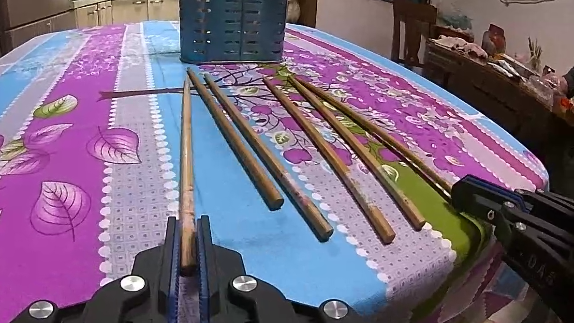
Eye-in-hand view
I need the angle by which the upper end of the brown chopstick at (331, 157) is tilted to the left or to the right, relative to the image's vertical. left by 37 deg
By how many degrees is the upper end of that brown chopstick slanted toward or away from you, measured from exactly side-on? away by 52 deg
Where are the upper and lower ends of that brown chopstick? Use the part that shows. (264, 77) and (390, 243)
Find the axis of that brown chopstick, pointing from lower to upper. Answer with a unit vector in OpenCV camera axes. [-0.33, -0.57, 0.75]
